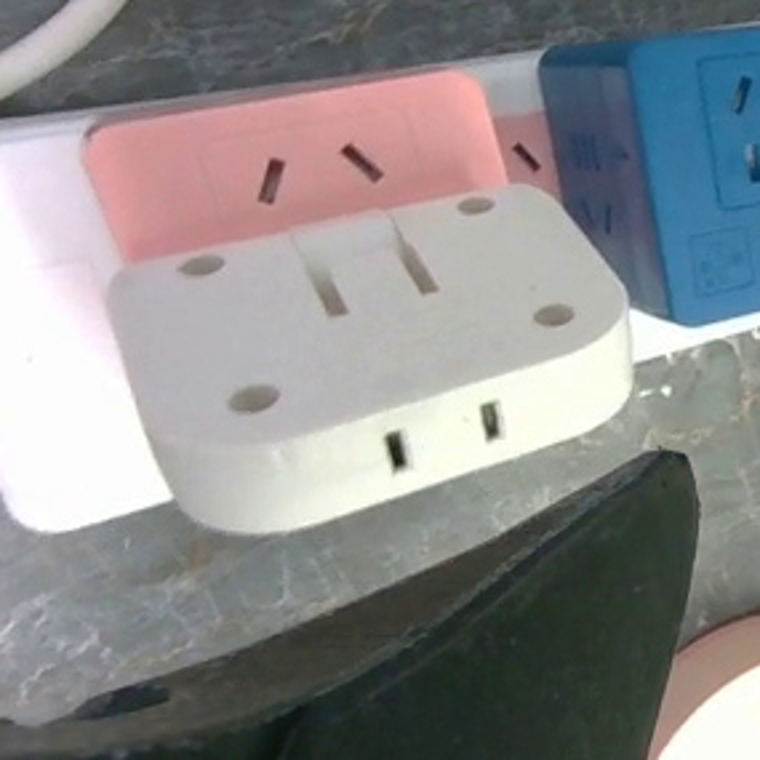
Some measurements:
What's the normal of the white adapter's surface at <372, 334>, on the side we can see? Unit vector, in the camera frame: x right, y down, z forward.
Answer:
(-0.22, -0.76, -0.61)
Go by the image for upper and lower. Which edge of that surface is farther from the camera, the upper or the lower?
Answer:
Upper
